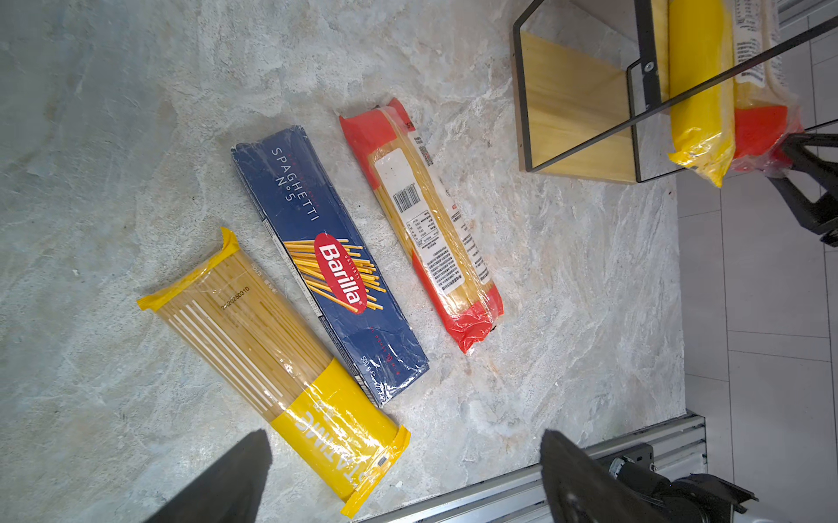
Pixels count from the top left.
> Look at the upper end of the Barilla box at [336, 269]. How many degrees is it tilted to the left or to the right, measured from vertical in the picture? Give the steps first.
Ends: upper [263, 133]; lower [401, 392]
Result: To the left by 28 deg.
